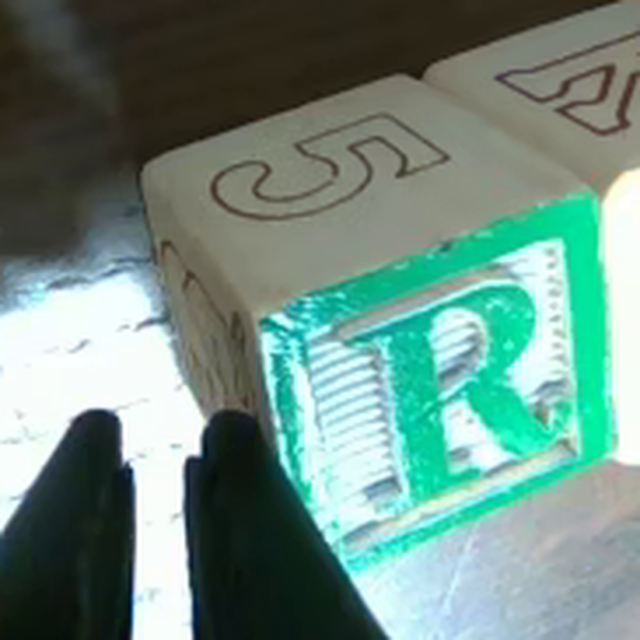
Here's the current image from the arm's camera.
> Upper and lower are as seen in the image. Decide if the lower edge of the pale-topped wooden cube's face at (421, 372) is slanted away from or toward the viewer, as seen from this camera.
Away from the viewer.
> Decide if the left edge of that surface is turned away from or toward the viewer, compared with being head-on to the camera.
Toward the viewer.
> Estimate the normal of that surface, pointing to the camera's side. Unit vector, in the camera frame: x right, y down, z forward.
(0.41, 0.40, -0.82)
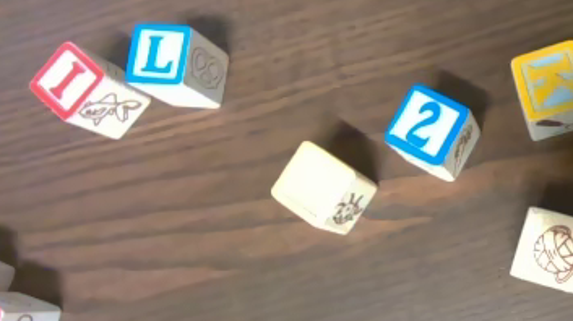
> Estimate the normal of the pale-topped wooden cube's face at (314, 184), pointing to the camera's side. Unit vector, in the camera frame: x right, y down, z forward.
(-0.48, -0.22, -0.85)
